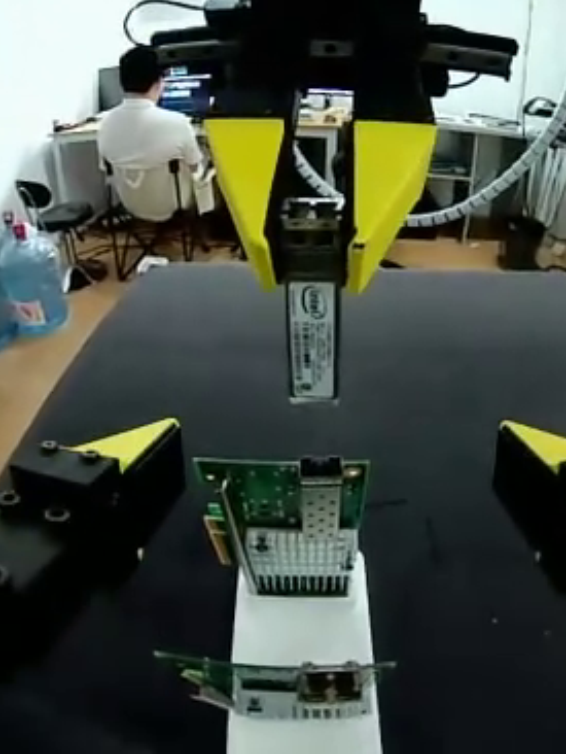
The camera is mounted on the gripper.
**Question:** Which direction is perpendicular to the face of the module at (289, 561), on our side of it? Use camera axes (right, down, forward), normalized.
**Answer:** [-0.04, 0.59, -0.80]

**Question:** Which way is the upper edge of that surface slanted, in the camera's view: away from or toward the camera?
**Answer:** toward

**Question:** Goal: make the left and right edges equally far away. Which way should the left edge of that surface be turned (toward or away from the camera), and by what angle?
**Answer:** turn it toward the camera by 1 degree

